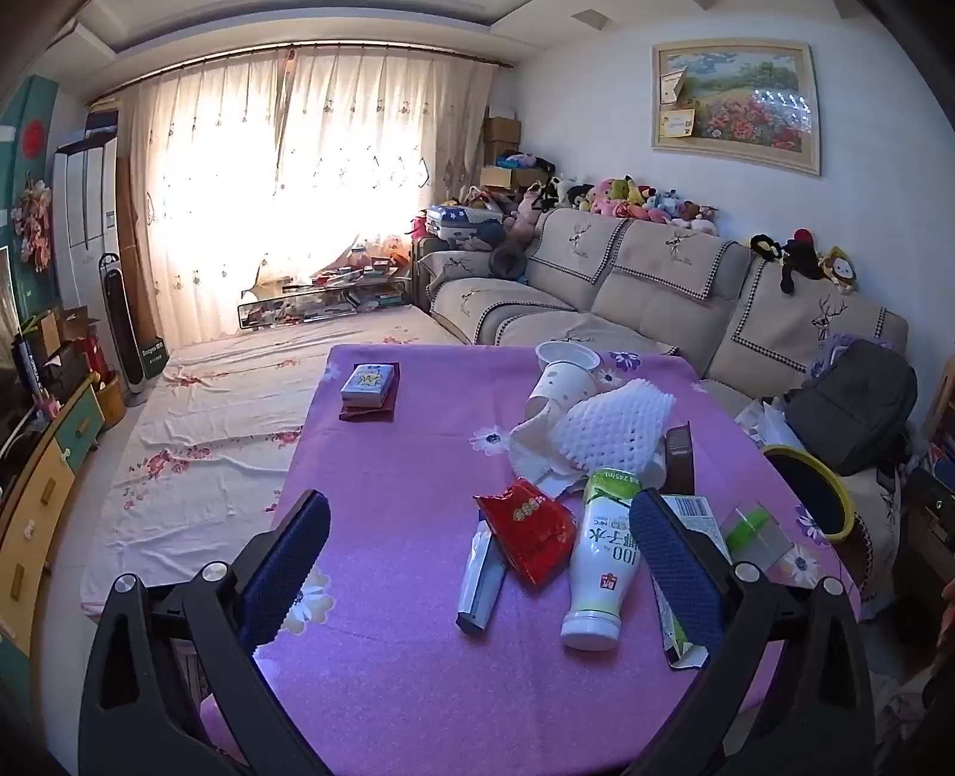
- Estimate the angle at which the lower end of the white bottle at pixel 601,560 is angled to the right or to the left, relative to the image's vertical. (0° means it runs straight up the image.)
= left by 5 deg
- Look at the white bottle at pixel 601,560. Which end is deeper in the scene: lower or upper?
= upper
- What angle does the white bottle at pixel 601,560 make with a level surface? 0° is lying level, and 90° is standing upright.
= 9 deg
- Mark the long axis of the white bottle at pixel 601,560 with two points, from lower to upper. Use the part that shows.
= 590,650 and 607,468
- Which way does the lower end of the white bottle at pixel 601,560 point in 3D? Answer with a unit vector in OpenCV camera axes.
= [-0.26, 0.60, -0.76]
